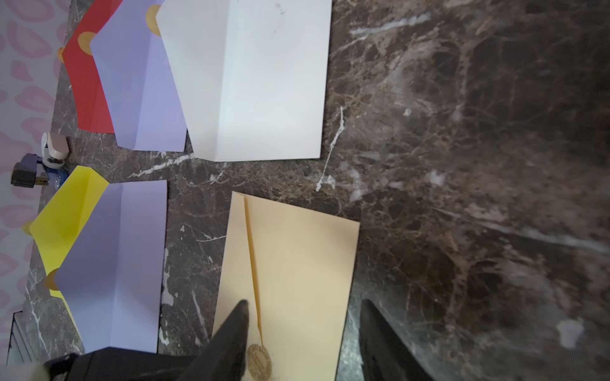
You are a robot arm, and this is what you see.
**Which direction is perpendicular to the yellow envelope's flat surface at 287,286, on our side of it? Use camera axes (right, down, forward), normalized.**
(-0.47, -0.09, -0.88)

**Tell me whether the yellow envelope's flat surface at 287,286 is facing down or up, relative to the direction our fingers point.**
up

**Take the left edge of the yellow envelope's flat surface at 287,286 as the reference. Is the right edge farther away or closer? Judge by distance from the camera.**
closer

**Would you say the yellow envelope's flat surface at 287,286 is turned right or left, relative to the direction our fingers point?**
left

